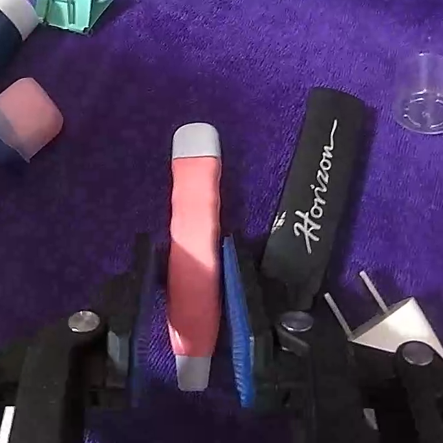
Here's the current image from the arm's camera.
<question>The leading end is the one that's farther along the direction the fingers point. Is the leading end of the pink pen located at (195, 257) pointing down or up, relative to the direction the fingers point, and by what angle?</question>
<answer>Up by 50°.</answer>
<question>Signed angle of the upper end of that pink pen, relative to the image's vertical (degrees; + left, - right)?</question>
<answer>-1</answer>
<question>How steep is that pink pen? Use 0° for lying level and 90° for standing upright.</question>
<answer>4°.</answer>
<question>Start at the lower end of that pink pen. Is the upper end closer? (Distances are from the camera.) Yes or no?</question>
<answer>No.</answer>
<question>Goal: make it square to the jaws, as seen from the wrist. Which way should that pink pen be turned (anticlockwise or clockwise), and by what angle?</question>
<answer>Turn it anticlockwise by 2°.</answer>
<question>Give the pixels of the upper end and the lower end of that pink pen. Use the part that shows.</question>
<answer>(198, 123) and (192, 390)</answer>
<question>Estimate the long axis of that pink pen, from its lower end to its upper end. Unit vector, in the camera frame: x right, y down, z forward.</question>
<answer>(0.00, -0.97, 0.24)</answer>
